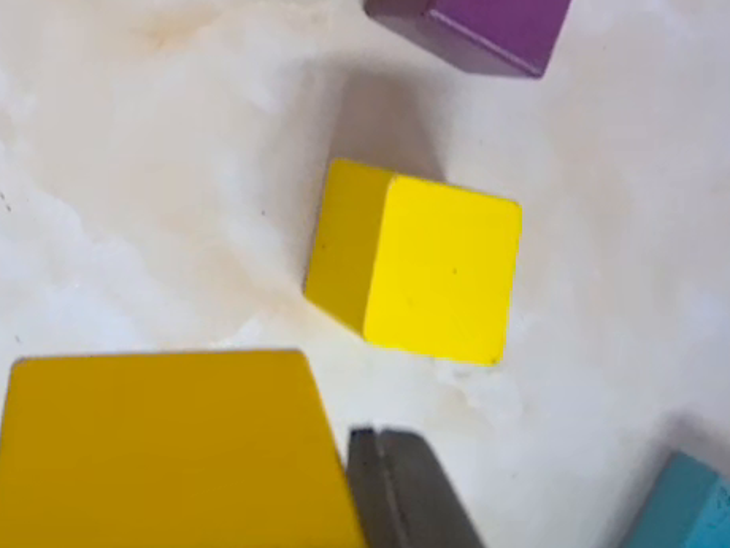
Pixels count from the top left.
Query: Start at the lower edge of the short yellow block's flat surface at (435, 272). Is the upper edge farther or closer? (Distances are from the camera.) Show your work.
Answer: Normal (right, down, forward): x=0.42, y=0.19, z=-0.89
Result: closer
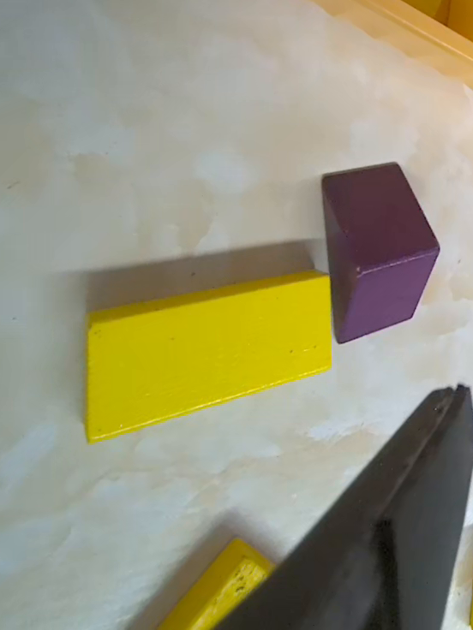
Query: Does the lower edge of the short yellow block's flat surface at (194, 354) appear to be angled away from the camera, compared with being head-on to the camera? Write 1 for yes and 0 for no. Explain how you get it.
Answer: Normal (right, down, forward): x=0.22, y=0.21, z=-0.95
Result: 1
